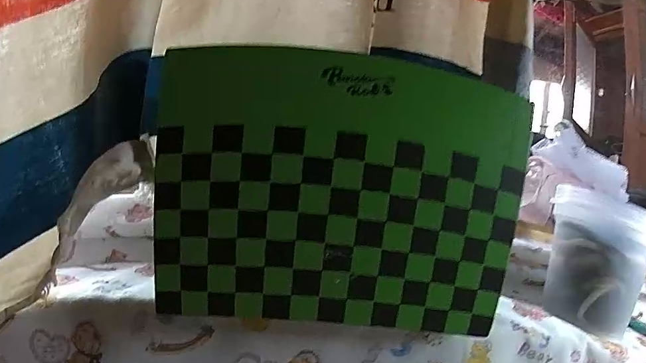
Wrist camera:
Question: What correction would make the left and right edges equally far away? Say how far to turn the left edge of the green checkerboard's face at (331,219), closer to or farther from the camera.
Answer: Turn it farther from the camera by 5 degrees

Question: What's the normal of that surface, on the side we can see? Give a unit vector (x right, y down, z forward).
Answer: (0.07, 0.04, -1.00)

